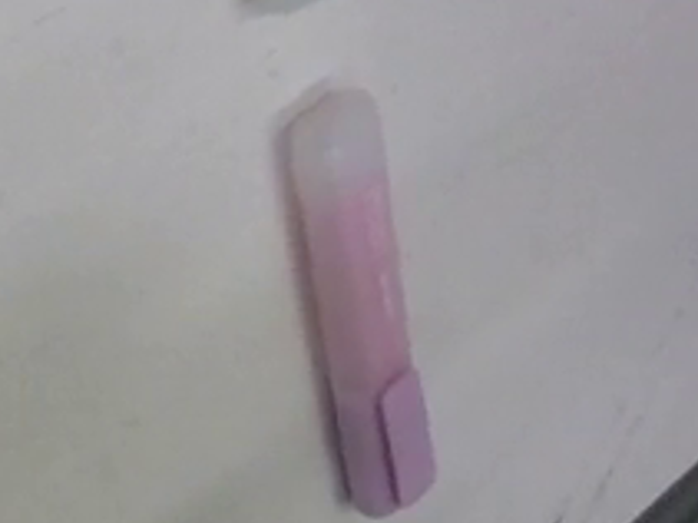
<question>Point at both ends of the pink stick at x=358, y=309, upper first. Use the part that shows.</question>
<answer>x=323, y=91 and x=391, y=515</answer>
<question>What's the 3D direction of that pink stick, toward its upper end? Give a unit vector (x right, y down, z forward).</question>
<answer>[-0.18, -0.89, -0.42]</answer>
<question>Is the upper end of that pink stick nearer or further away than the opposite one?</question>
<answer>nearer</answer>
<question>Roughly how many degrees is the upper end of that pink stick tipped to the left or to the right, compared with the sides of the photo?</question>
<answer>9° left</answer>
